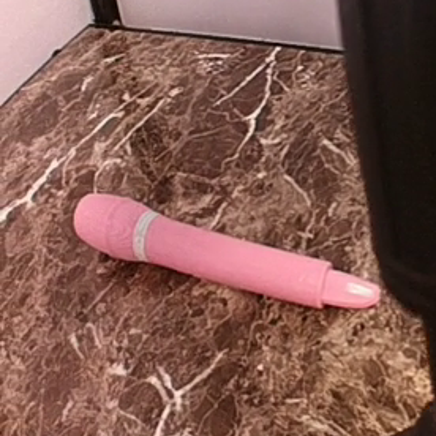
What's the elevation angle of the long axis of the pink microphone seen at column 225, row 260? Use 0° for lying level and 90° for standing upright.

5°.

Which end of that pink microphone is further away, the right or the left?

Left.

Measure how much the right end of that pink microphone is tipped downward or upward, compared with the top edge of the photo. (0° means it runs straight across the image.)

Down by 16°.

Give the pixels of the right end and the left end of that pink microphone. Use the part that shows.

column 379, row 298 and column 75, row 212

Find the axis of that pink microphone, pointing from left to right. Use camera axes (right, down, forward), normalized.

x=0.90, y=0.22, z=-0.38

